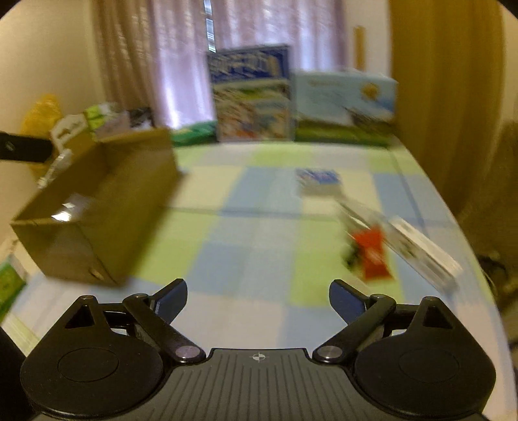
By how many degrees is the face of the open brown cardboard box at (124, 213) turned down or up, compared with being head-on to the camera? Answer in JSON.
{"direction": "up", "degrees": 2}
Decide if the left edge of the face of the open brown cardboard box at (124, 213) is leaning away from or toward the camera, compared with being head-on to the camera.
toward
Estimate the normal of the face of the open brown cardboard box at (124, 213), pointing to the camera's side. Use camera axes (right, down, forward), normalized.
(1.00, -0.01, -0.07)
